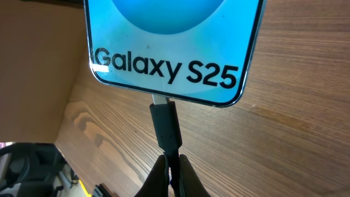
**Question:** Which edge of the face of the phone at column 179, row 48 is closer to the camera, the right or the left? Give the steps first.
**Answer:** Normal (right, down, forward): [-0.29, 0.31, -0.90]
Result: the right edge

